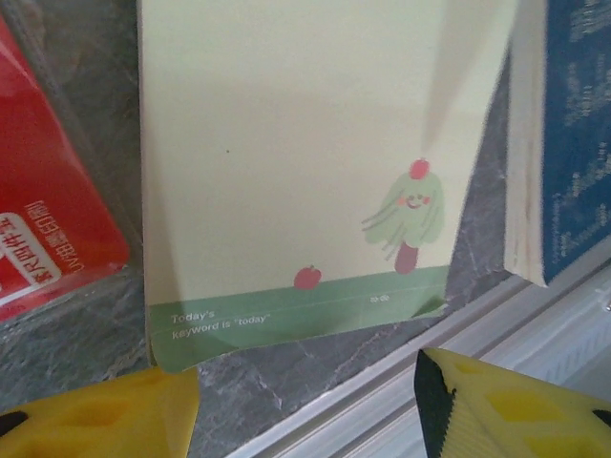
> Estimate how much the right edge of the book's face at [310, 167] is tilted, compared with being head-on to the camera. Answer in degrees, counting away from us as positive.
29
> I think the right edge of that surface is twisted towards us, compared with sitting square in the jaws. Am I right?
nope
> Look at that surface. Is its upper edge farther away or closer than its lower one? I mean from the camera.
closer
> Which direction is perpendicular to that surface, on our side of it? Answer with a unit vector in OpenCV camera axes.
[0.46, 0.36, -0.81]
